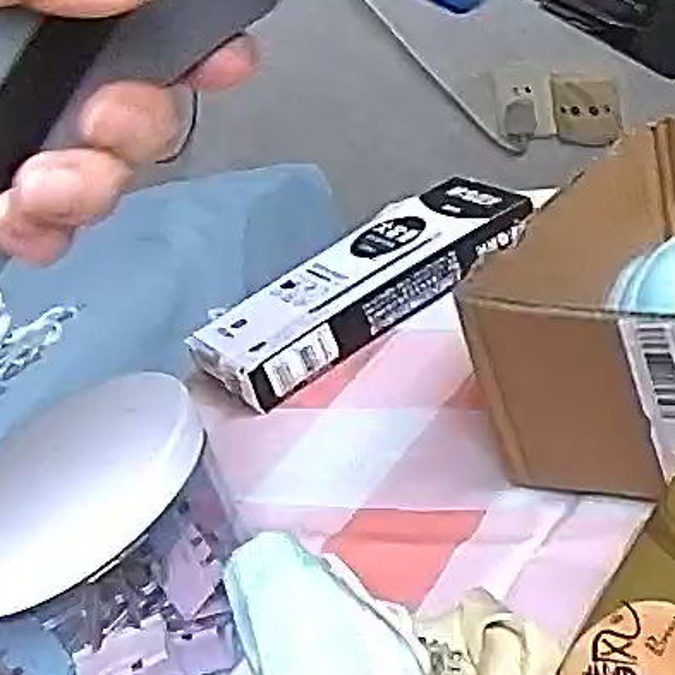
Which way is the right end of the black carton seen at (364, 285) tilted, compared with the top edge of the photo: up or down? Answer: up
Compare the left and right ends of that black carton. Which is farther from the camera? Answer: the right end
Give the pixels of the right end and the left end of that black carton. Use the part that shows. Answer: (525, 185) and (208, 393)
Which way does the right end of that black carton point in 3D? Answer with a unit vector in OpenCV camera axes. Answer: [0.79, -0.50, 0.35]
